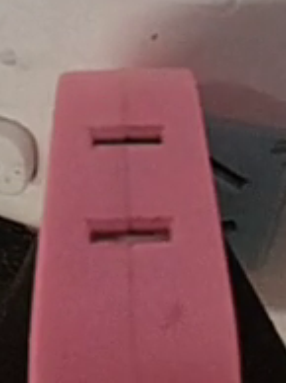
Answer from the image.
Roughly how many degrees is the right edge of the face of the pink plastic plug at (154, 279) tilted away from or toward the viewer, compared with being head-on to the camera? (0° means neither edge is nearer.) 4° away
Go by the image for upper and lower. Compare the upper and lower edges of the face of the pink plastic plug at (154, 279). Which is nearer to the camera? lower
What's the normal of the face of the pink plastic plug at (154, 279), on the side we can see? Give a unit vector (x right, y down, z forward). [0.05, -0.61, -0.79]
